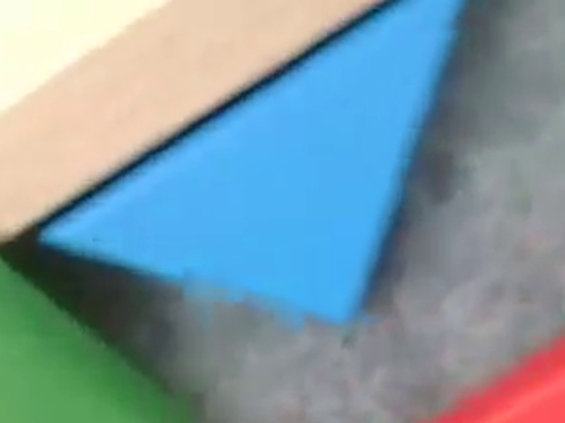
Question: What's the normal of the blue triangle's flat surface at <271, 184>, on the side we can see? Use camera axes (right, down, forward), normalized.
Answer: x=-0.07, y=0.27, z=-0.96

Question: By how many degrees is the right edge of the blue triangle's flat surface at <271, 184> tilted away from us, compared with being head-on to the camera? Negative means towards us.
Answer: -5

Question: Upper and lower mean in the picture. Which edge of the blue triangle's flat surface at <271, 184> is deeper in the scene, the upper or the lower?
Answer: Lower.

